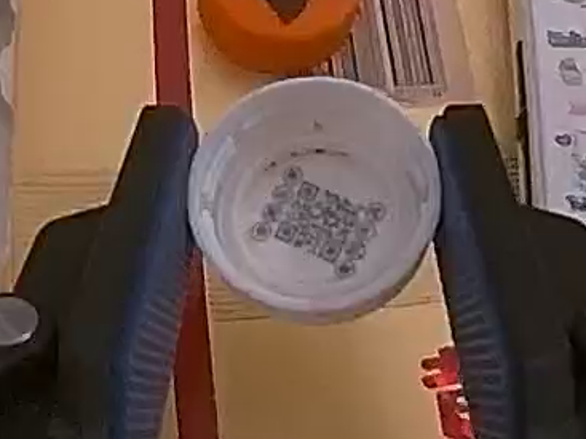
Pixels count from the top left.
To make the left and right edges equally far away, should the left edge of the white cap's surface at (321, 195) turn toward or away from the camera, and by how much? turn it 4 deg away from the camera
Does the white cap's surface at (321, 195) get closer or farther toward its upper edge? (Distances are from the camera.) farther
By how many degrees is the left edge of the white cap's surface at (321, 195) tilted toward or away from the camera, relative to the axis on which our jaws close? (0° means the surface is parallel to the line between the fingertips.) 3 deg toward the camera
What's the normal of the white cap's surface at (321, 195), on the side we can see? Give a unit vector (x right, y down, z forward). [0.04, -0.14, -0.99]
